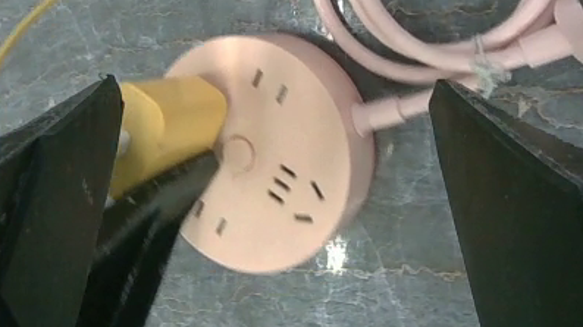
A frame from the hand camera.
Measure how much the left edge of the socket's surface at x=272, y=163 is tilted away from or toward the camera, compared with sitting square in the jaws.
25° away.
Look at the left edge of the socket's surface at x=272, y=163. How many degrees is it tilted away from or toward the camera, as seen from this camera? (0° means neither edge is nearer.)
27° away.
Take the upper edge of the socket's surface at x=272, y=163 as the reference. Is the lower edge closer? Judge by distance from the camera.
Nope.
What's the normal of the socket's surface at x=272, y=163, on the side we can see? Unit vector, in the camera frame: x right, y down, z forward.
(-0.41, 0.22, -0.88)
